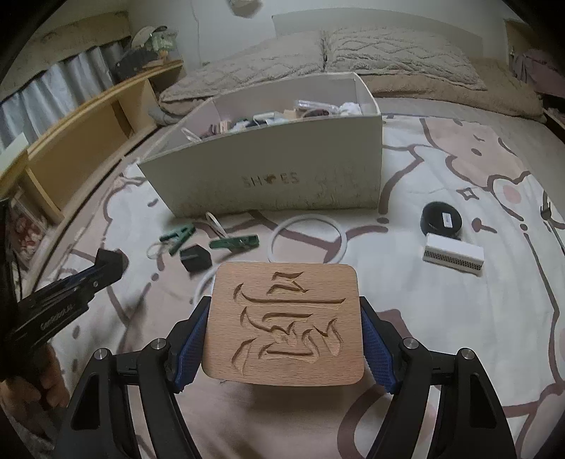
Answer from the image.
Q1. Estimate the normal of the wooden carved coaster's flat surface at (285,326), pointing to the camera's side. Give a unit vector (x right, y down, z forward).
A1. [-0.05, -0.62, -0.78]

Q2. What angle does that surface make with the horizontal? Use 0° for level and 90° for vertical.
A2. 11 degrees

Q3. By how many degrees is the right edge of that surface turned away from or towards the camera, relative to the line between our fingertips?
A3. towards by 3 degrees

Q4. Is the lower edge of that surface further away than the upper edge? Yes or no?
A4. no

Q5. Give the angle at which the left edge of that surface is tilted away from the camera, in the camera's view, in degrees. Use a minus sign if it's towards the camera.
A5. 3

